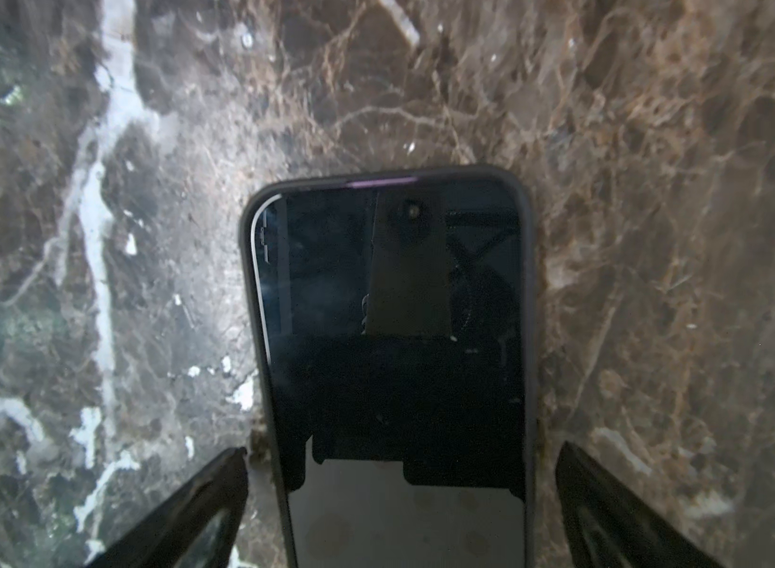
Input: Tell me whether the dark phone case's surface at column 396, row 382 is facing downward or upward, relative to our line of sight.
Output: Down
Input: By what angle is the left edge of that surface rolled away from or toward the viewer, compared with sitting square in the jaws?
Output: Away by 1°
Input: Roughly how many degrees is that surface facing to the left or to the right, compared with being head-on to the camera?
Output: Left by 1°
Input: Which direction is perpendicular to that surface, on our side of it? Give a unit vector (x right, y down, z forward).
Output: x=-0.05, y=0.21, z=-0.98
